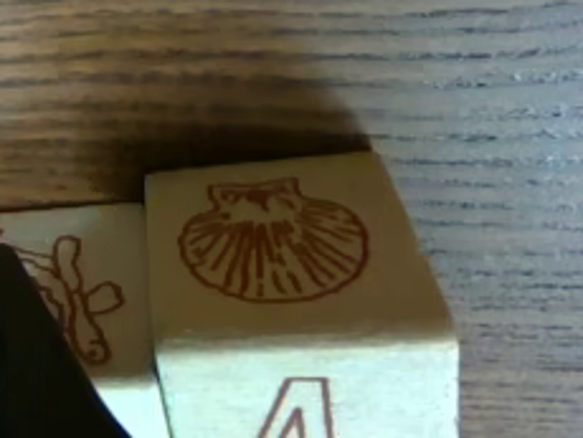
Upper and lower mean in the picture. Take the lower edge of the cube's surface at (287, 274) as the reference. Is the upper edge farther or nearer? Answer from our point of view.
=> farther
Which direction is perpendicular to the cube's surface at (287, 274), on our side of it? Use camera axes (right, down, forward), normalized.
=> x=-0.03, y=-0.74, z=-0.67
